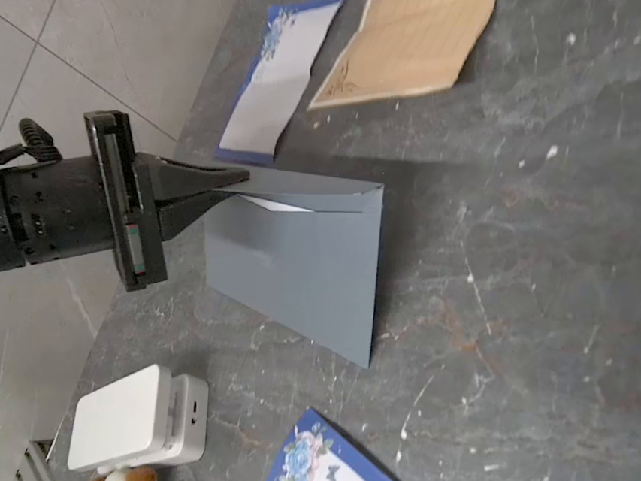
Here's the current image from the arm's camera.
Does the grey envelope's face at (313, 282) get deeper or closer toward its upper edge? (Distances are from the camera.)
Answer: Closer
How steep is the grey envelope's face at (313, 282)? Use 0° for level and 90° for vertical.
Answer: 35 degrees
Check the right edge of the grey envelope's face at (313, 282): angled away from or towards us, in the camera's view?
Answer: Towards us
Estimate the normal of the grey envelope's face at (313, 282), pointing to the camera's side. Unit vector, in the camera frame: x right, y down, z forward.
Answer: [-0.73, 0.19, -0.65]
